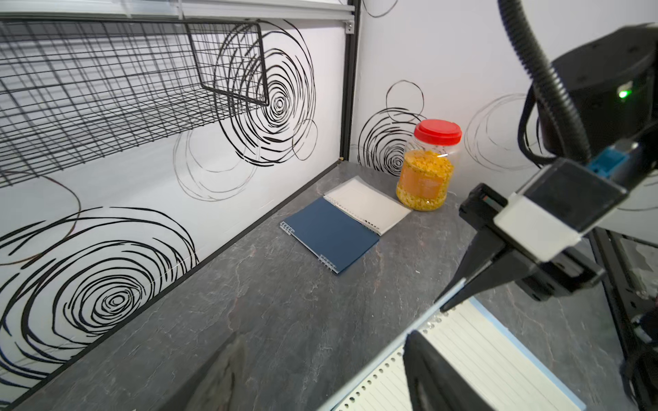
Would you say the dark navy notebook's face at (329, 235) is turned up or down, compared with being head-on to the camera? Up.
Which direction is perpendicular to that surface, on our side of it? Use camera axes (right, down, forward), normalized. [0.03, -0.79, -0.61]
